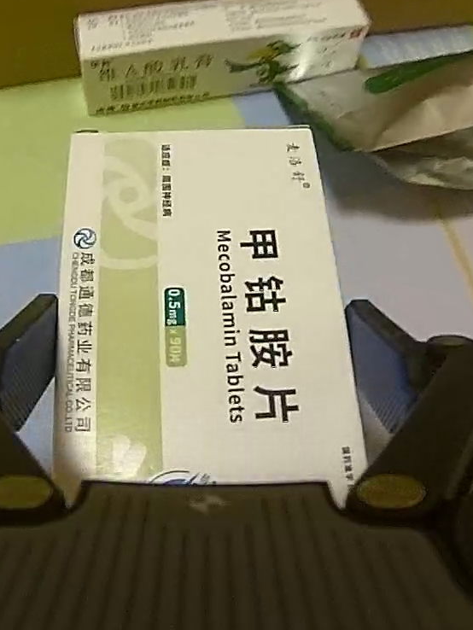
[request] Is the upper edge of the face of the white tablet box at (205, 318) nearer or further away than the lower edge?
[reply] further away
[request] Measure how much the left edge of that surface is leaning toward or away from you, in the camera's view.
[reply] toward by 1°
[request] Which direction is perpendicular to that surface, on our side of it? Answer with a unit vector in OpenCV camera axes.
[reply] x=0.07, y=-0.39, z=-0.92
